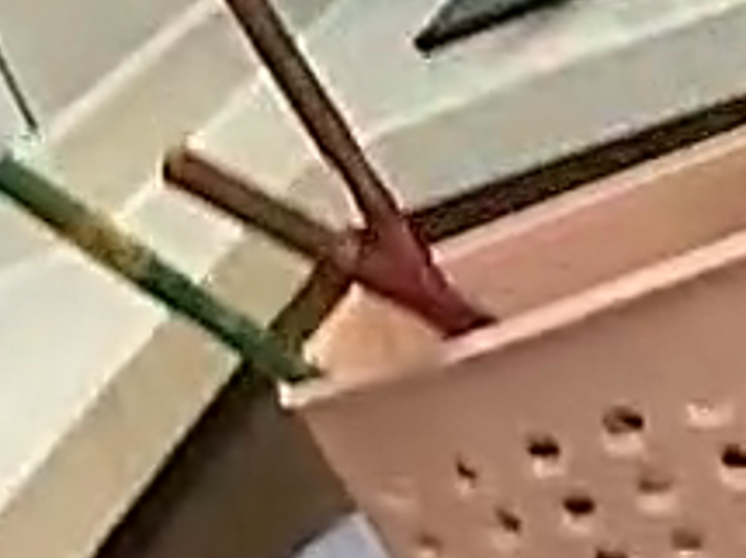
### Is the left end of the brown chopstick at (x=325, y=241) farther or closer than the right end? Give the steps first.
Ends: left (x=163, y=160); right (x=488, y=321)
Axis, right to left (right, down, forward): x=-0.86, y=-0.41, z=-0.30
Result: closer

